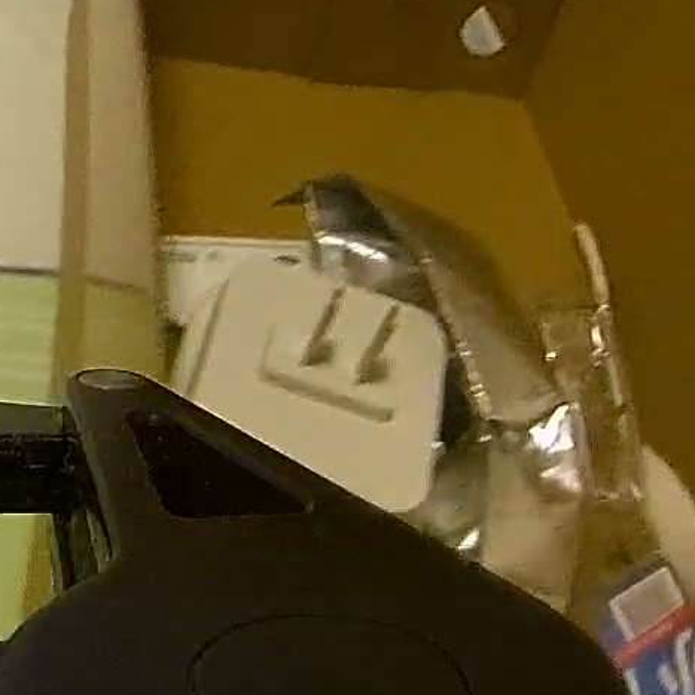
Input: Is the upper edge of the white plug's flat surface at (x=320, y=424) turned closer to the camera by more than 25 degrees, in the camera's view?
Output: Nope
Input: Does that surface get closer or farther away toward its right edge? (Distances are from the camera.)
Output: Farther away
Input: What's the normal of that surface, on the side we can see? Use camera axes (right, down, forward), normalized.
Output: x=0.36, y=-0.60, z=-0.71
